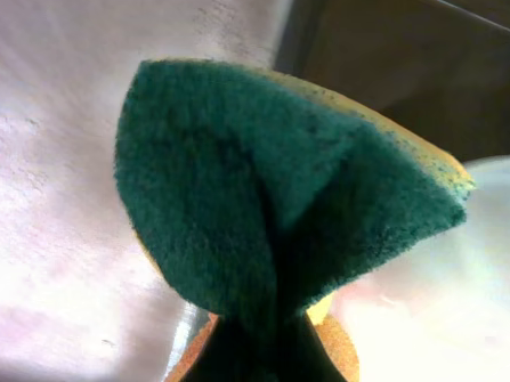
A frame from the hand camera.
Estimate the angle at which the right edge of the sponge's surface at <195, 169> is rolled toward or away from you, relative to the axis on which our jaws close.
0°
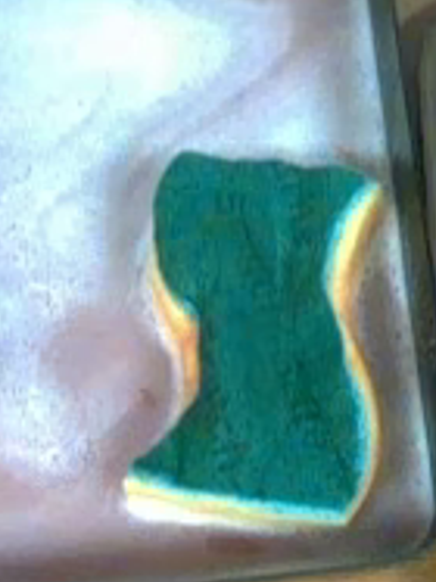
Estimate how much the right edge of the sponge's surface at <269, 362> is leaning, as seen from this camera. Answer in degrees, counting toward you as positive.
1
